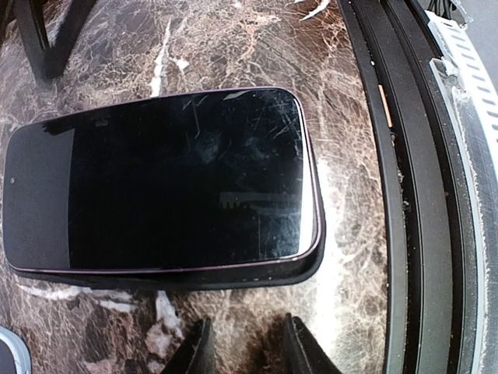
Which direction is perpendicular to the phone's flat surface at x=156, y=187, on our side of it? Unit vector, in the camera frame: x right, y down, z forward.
(0.03, -0.26, -0.96)
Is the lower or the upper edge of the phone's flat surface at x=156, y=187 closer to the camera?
Lower.
